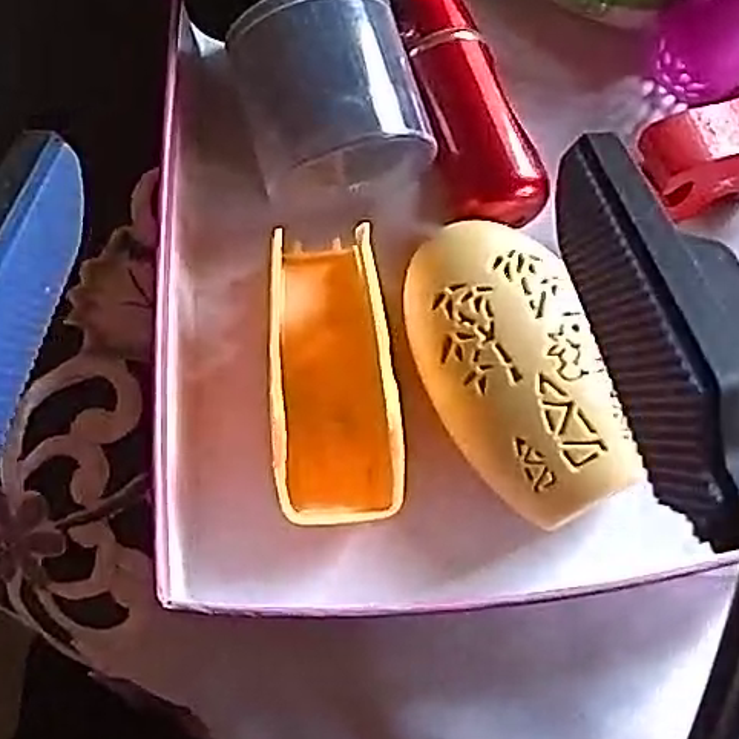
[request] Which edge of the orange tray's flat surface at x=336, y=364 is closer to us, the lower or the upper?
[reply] Lower
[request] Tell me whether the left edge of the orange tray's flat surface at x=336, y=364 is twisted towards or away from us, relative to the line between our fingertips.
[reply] Away
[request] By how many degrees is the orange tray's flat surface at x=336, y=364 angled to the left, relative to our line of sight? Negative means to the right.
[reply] 8
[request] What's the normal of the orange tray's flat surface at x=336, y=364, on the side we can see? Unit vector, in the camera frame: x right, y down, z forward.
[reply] x=-0.11, y=-0.26, z=-0.96
